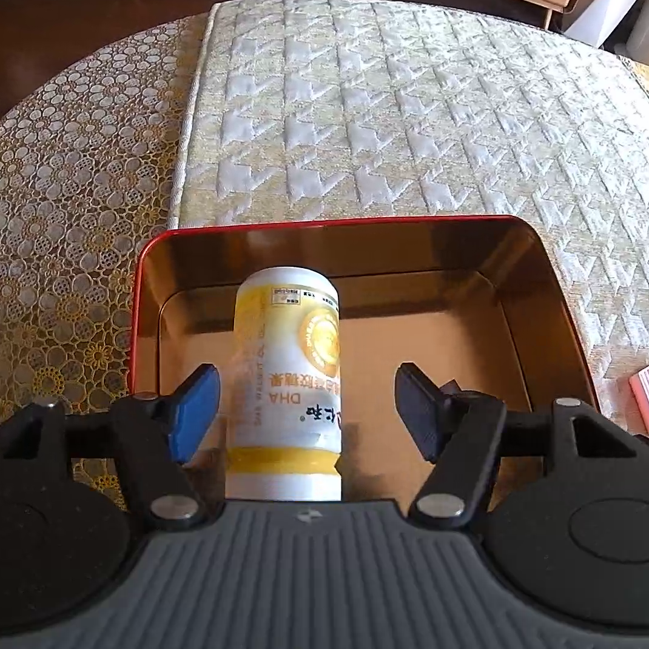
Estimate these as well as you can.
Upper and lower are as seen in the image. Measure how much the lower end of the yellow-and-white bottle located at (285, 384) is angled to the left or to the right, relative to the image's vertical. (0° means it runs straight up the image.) left by 4°
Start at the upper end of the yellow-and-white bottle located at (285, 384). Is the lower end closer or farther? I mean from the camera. closer
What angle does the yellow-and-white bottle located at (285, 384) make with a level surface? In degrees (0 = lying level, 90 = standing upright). 1°
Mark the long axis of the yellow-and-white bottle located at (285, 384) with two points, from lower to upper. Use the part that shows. (278, 501) and (293, 267)
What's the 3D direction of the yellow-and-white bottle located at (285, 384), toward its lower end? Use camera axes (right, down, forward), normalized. x=-0.03, y=0.92, z=-0.39
